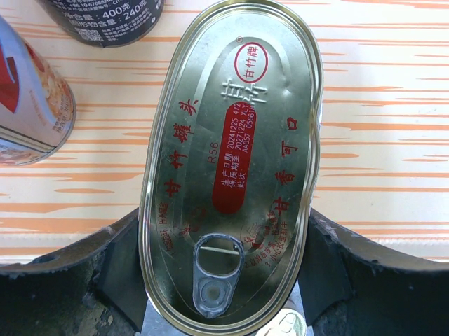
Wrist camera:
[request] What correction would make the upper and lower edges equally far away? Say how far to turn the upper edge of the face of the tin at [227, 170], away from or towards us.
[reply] Turn it towards us by 7 degrees.
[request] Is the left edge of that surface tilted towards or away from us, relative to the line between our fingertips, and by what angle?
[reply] 0 degrees.
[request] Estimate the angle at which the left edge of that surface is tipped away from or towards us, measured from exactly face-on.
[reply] 0 degrees.
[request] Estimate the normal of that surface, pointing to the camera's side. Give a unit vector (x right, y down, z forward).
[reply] (-0.01, -0.14, -0.99)
